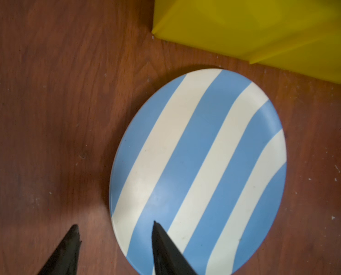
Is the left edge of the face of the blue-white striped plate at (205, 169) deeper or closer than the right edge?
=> closer
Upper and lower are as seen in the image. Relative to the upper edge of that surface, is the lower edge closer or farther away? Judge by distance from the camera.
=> farther away
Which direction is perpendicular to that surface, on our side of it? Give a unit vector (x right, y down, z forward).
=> [0.54, 0.09, -0.84]
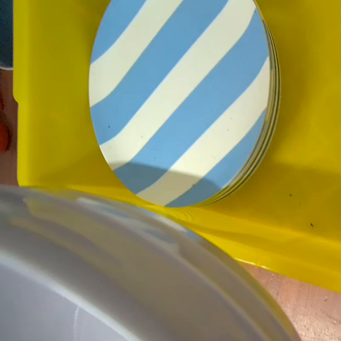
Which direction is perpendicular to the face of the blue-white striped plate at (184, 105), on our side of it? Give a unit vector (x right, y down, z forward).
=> [-0.71, -0.07, -0.70]
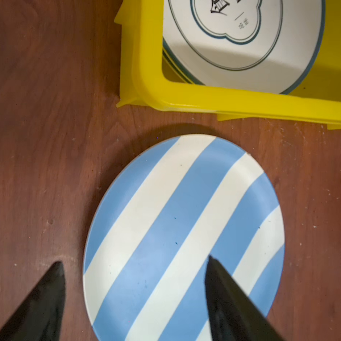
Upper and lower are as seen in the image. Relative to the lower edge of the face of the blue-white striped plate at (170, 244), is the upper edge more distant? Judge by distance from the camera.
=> no
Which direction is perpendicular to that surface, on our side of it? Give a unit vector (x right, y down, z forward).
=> [0.45, 0.13, -0.88]
